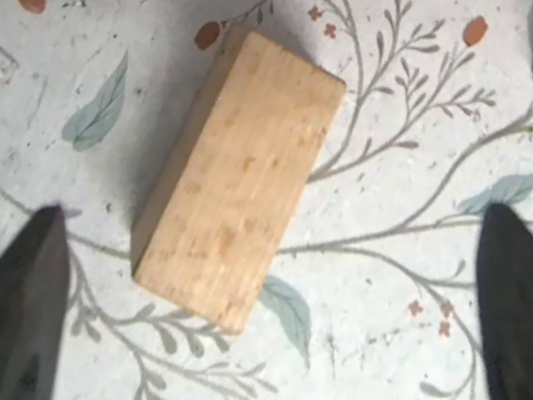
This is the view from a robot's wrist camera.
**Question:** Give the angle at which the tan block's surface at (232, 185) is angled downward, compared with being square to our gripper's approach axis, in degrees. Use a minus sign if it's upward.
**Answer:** -36

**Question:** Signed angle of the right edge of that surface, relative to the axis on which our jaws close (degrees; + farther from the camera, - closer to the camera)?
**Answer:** 11

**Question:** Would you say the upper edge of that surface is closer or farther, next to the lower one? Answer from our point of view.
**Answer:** Closer.

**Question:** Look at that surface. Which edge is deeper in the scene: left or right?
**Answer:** Right.

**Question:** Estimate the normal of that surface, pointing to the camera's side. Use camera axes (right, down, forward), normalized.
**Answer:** (0.19, 0.27, -0.94)

